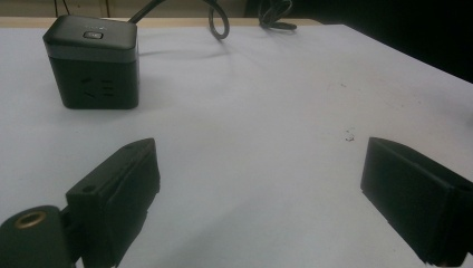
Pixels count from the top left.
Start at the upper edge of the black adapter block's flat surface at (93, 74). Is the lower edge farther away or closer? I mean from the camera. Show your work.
Normal (right, down, forward): x=0.23, y=0.65, z=-0.73
Result: Farther away

